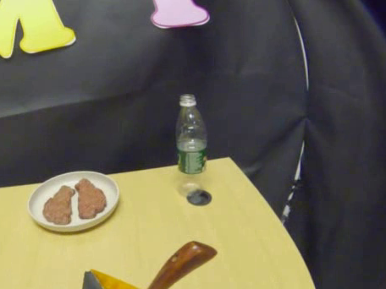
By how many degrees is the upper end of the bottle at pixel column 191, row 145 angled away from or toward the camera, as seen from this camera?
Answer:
Toward by 12°.
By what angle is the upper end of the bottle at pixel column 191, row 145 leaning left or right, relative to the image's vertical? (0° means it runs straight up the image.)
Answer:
0°.
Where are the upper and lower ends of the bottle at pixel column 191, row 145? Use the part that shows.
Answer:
column 188, row 94 and column 188, row 195
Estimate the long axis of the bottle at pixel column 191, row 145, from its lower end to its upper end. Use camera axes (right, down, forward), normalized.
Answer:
[0.01, -0.98, -0.21]
